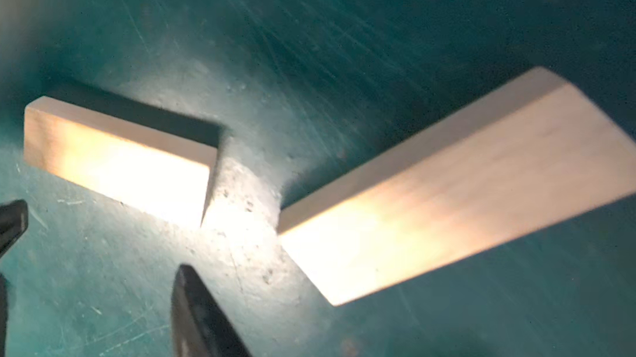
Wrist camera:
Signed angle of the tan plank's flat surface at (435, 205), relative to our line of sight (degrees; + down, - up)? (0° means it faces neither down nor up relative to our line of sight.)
28
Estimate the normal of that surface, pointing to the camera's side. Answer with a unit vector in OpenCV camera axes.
(-0.01, 0.43, -0.90)
